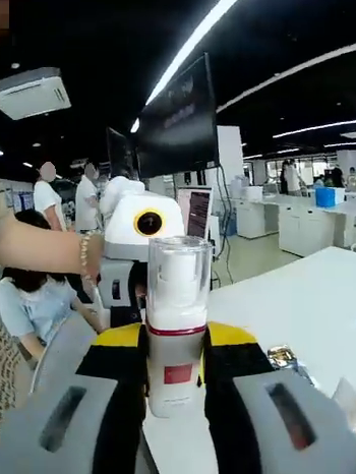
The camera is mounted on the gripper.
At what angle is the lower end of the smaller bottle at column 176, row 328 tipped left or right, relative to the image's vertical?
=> Left by 4°.
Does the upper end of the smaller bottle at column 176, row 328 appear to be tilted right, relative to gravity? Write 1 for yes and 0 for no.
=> 1
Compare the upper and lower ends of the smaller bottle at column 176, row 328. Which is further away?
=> Lower.
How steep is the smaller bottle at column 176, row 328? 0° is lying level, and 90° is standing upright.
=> 78°.
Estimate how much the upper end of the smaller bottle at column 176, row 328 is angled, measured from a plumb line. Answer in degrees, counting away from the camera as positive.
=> 6
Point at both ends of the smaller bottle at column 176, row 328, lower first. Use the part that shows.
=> column 169, row 418 and column 182, row 236
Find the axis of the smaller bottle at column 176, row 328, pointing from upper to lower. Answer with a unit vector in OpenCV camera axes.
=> x=-0.05, y=0.99, z=0.11
